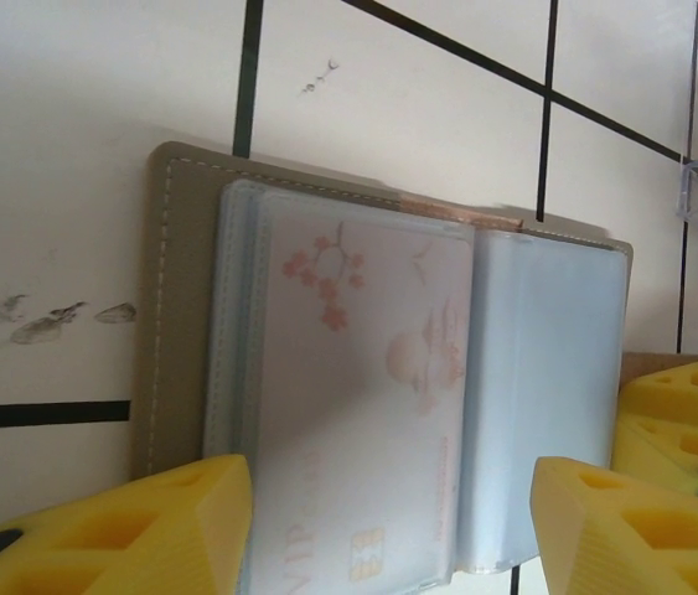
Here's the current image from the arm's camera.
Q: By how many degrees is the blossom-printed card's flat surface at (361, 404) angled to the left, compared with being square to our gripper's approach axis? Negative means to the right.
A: -36
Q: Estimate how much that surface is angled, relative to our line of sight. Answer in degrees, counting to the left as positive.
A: -32
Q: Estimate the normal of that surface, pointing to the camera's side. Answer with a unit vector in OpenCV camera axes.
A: (0.50, 0.05, -0.87)
